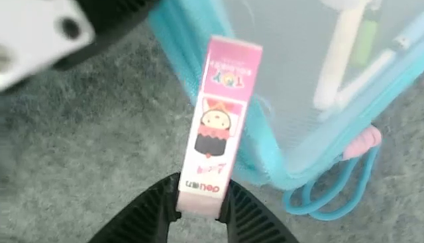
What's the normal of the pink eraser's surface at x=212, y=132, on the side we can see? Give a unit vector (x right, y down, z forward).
[0.01, 0.16, -0.99]
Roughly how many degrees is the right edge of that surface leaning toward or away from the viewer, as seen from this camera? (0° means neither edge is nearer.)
Away by 1°.
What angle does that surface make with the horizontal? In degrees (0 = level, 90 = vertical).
4°.
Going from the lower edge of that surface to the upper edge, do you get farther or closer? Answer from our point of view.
Closer.
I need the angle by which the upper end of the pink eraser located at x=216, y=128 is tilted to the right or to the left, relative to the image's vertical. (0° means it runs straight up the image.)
Right by 14°.
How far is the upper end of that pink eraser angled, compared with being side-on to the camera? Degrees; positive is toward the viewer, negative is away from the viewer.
11
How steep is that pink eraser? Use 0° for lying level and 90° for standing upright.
1°.
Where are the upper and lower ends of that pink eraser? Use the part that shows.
x=237, y=40 and x=195, y=214
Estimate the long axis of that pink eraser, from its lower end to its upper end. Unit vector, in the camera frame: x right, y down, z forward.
[0.23, -0.96, -0.16]
